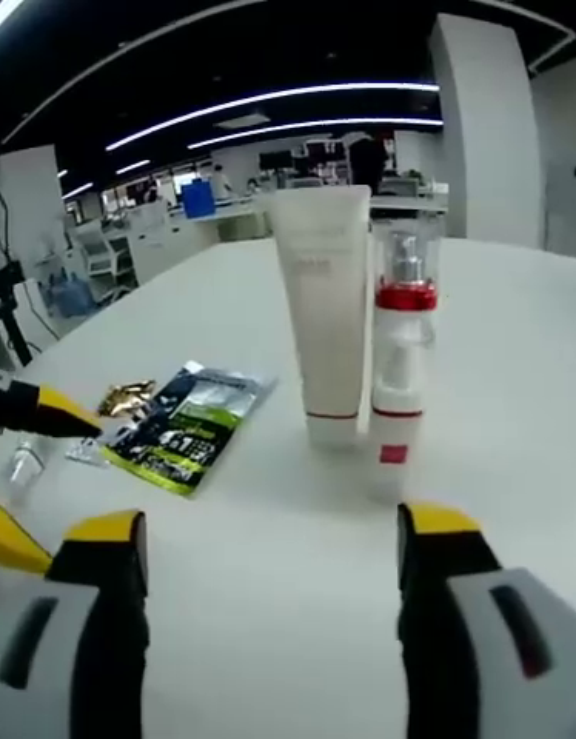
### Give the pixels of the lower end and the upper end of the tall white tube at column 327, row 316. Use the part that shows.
column 334, row 446 and column 314, row 187

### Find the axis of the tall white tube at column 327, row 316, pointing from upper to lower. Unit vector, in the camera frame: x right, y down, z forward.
(0.11, 0.87, 0.48)

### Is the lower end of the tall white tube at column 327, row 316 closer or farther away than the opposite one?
farther away

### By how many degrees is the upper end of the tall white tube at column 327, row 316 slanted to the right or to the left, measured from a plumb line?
1° left

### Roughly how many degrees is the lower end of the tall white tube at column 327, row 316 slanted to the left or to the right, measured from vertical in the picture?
5° right

